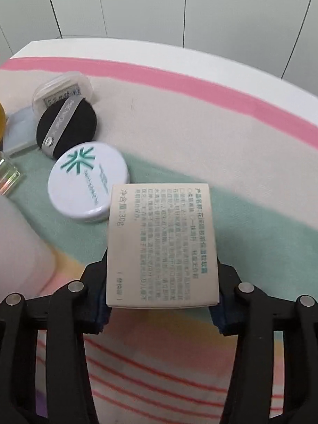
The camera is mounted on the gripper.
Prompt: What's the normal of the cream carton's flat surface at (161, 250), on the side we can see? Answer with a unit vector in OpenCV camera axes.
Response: (0.04, -0.32, -0.95)

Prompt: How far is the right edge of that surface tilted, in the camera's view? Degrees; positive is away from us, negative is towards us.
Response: 3

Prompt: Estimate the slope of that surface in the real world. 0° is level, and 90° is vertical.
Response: 4 degrees

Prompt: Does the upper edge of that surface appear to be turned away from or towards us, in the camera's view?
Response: away from us

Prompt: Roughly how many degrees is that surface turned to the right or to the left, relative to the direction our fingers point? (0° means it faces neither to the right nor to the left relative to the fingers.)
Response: to the right by 2 degrees

